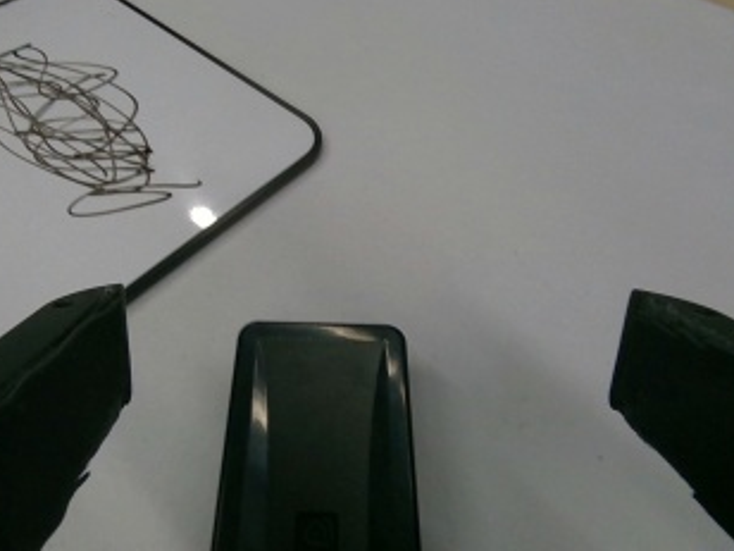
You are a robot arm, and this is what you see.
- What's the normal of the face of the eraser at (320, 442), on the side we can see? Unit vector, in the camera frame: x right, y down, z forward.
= x=0.06, y=-0.53, z=-0.84
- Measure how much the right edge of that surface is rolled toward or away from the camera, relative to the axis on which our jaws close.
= 2 degrees toward
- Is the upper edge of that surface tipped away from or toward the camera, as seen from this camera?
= away
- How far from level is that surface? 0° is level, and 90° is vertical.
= 3 degrees
